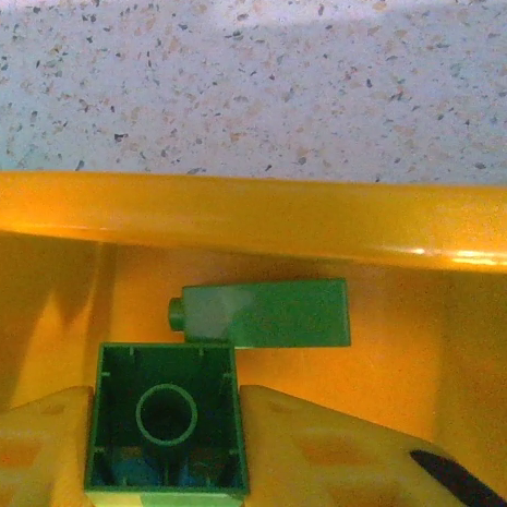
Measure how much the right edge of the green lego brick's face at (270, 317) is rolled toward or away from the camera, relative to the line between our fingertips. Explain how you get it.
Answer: Normal (right, down, forward): [-0.04, -0.02, -1.00]
Line between the fingertips: [0.98, -0.01, 0.20]
Result: Toward by 14 degrees.
